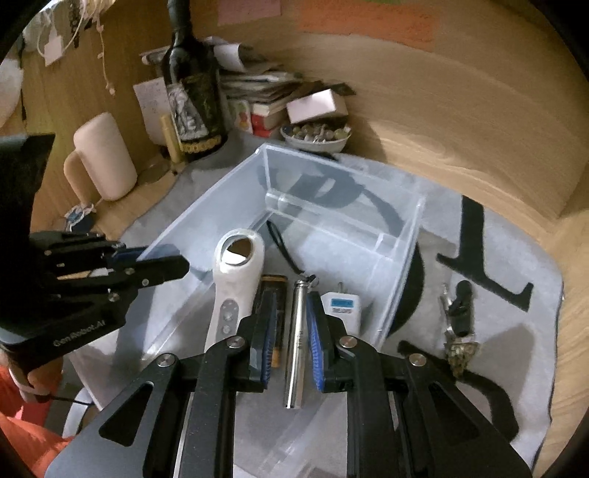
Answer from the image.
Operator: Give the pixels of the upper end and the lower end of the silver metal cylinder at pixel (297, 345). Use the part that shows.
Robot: (300, 280) and (292, 408)
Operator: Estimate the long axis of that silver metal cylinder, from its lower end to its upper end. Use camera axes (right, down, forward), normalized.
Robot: [0.06, -0.79, 0.61]
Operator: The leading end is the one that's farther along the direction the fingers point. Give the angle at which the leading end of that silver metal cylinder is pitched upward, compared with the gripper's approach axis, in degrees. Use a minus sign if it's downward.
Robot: 39
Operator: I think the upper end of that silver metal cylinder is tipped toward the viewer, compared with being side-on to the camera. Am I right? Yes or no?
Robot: no
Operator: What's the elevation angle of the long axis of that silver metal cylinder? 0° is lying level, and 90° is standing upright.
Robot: 1°
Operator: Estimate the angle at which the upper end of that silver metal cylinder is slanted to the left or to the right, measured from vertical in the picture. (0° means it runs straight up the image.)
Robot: to the right by 4°
